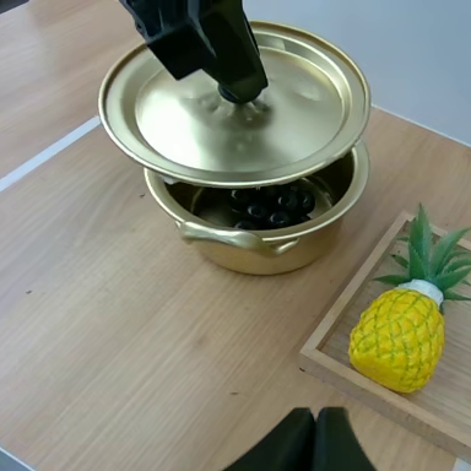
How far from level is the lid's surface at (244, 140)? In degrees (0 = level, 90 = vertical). 10°
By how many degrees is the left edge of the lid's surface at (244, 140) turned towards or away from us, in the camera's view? 5° away from us
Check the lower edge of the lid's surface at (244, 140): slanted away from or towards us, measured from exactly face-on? Towards us
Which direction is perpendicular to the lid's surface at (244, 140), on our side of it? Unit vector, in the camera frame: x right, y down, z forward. [-0.10, -0.52, -0.85]
